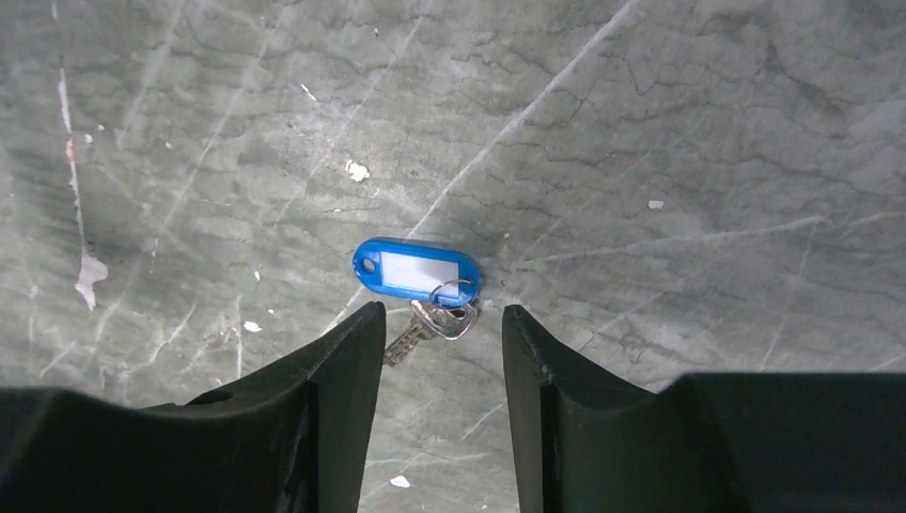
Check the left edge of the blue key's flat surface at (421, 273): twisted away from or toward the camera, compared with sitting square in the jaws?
Away.

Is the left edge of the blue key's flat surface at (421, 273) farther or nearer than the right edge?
Farther.

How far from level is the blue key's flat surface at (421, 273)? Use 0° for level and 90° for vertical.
4 degrees.

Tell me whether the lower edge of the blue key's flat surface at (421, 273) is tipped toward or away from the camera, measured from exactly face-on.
Away.

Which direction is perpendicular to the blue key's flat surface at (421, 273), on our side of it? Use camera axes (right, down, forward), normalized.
[-0.18, 0.41, -0.90]

